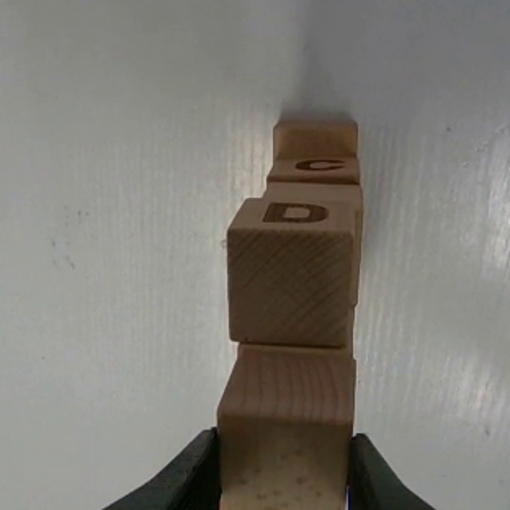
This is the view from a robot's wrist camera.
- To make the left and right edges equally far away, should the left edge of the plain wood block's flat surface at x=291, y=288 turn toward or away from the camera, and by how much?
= turn it toward the camera by 4 degrees
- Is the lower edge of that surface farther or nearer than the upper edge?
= farther
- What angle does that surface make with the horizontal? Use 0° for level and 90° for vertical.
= 2 degrees
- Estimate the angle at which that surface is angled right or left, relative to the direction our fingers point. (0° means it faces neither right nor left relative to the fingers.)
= left by 2 degrees
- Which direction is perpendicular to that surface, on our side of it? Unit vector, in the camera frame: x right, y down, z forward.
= x=-0.12, y=0.31, z=-0.95
